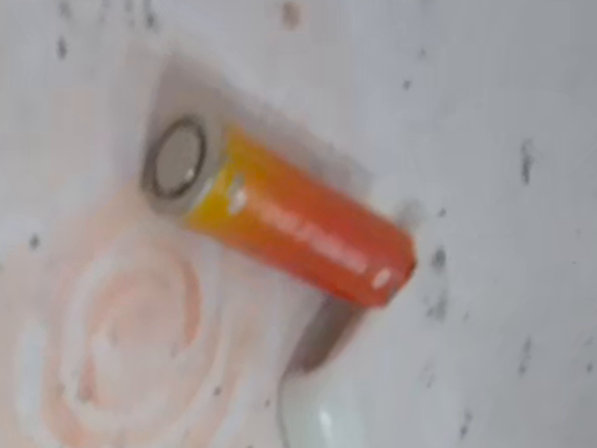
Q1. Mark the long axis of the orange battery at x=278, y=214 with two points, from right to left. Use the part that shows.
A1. x=407, y=282 and x=150, y=147

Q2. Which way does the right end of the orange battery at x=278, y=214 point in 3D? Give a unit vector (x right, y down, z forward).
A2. x=0.58, y=0.30, z=0.76

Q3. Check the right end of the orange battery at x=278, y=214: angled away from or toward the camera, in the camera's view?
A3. Away.

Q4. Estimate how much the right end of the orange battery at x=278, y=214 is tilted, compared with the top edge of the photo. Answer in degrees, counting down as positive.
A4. 28

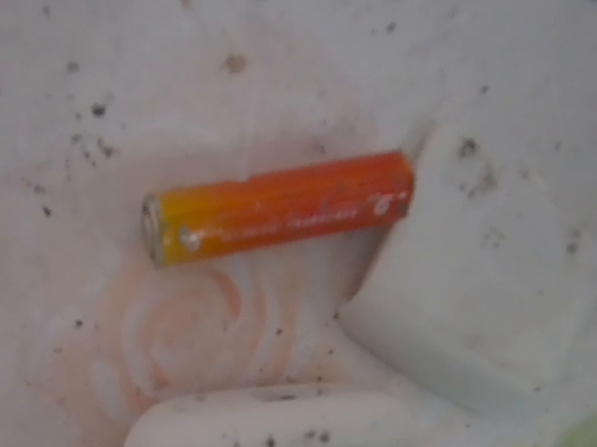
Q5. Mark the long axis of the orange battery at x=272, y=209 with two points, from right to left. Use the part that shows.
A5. x=413, y=180 and x=144, y=236

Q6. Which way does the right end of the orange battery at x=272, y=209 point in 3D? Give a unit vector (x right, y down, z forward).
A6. x=0.90, y=-0.14, z=0.41

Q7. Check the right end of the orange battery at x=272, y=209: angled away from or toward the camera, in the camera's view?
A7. Away.

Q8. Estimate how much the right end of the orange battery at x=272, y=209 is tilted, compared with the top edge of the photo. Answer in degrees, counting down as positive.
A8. -12

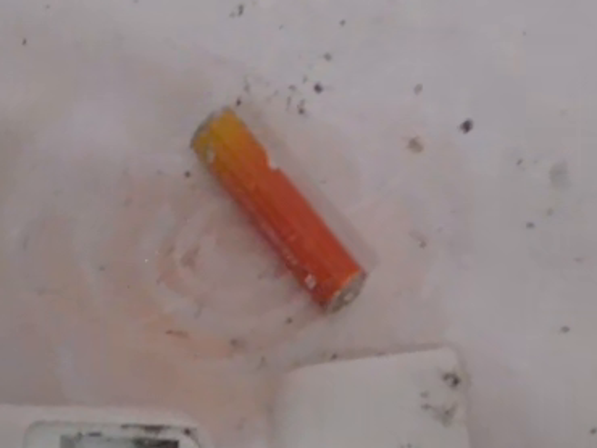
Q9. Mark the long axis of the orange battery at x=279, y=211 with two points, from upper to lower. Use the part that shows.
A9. x=205, y=121 and x=351, y=298

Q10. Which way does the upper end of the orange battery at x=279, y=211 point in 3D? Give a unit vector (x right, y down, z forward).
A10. x=-0.65, y=-0.72, z=0.23

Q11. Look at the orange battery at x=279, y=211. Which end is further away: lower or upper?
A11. Upper.

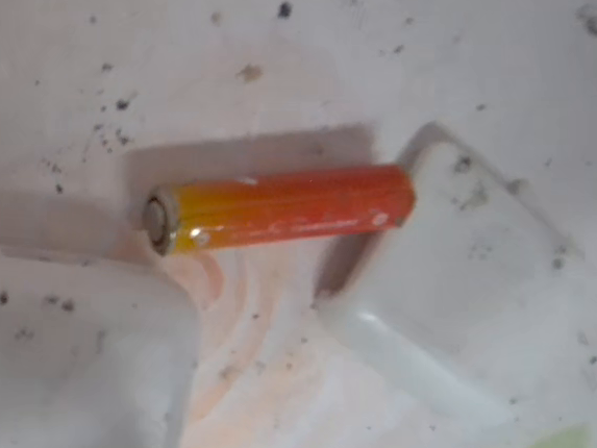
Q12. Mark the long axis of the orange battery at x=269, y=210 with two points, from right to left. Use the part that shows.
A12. x=414, y=194 and x=143, y=224

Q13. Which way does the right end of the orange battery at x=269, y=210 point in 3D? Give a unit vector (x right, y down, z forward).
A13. x=0.84, y=-0.08, z=0.54

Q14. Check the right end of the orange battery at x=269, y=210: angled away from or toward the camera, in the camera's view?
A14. Away.

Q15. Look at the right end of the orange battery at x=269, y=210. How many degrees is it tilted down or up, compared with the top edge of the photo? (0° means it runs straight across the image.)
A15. 6 deg up.

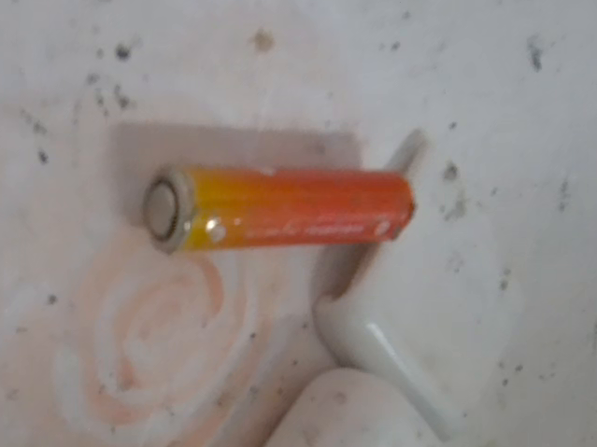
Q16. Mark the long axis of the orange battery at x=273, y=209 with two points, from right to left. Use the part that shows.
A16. x=413, y=209 and x=143, y=209

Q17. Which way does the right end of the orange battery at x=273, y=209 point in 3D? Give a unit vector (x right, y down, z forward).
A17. x=0.72, y=0.01, z=0.69

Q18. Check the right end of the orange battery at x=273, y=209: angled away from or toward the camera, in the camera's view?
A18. Away.

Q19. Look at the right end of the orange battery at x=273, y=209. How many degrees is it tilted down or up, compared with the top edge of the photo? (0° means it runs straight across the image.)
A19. 0 deg.

